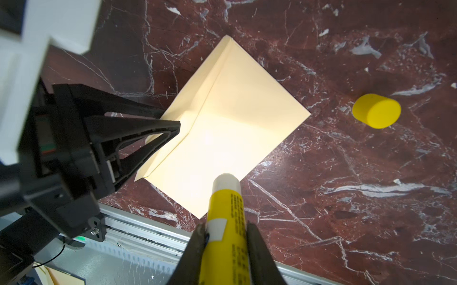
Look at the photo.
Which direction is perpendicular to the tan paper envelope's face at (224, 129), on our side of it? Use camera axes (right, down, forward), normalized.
x=-0.13, y=0.43, z=-0.89
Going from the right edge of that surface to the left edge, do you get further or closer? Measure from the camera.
further
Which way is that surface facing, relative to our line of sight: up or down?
down
